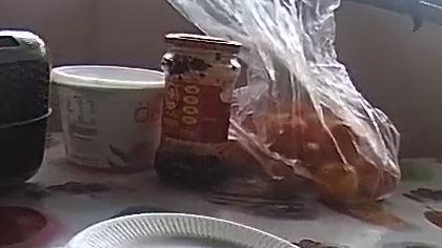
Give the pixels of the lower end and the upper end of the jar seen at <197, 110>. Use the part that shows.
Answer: <190, 185> and <203, 35>
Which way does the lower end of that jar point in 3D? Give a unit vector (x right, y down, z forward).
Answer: x=-0.11, y=0.97, z=0.20
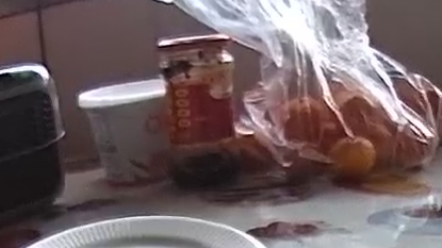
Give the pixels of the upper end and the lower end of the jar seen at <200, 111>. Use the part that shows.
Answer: <196, 35> and <205, 186>
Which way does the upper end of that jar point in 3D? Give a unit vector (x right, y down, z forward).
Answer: x=-0.06, y=-0.98, z=-0.19
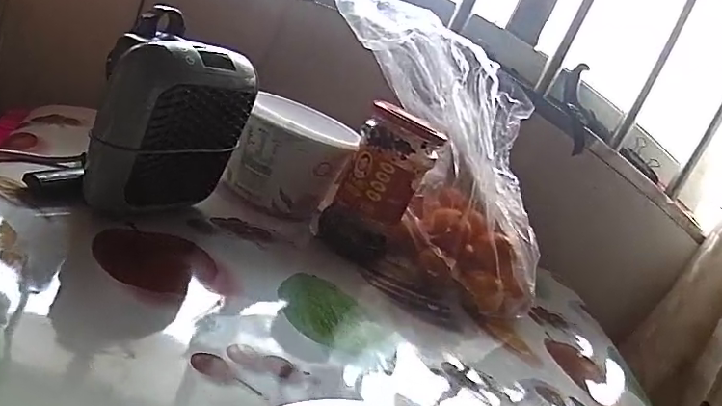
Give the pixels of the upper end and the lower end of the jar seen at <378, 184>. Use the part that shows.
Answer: <412, 114> and <343, 255>
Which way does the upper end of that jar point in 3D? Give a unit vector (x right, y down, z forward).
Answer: x=0.43, y=-0.86, z=-0.27
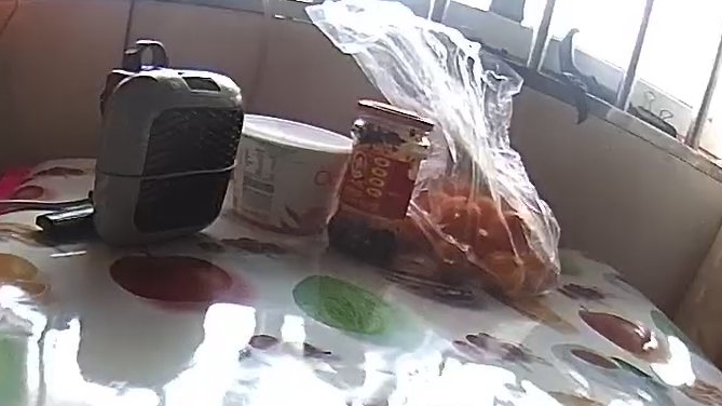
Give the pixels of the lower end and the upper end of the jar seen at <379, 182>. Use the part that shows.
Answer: <357, 257> and <399, 107>
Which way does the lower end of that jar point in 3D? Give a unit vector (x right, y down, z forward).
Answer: x=-0.27, y=0.93, z=0.24
